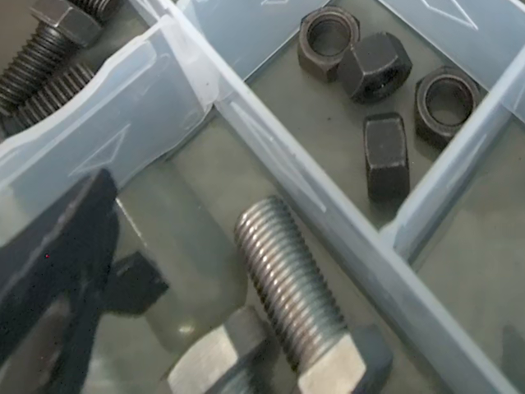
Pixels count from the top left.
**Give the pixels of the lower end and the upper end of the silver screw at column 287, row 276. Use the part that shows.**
column 322, row 357 and column 255, row 203

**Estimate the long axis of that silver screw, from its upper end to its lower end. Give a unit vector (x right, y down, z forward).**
x=0.44, y=0.78, z=-0.44

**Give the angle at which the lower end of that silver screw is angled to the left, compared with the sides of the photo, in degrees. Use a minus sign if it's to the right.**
-23

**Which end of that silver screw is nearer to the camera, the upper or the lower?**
The lower end

